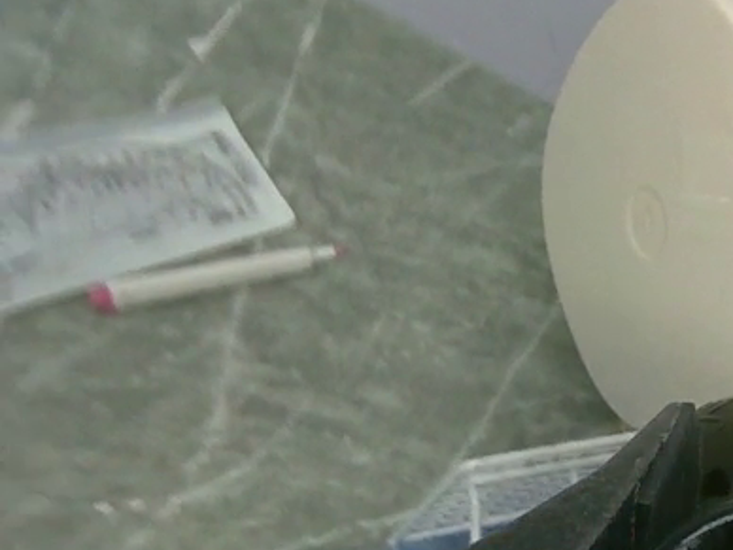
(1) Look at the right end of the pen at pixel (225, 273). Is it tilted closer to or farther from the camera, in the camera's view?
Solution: farther
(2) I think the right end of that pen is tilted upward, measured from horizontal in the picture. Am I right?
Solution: yep
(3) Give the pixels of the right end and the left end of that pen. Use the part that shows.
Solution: (343, 251) and (89, 299)
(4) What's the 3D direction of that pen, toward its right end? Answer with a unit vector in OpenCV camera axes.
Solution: (0.91, -0.23, 0.35)
